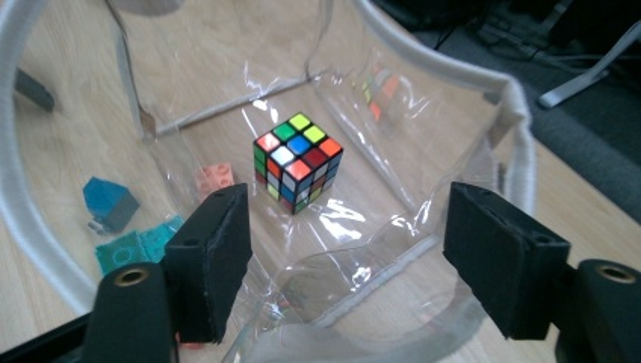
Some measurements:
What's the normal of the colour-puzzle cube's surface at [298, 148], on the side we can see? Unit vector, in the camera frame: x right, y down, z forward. (0.13, -0.53, -0.84)
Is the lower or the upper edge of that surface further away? the upper edge
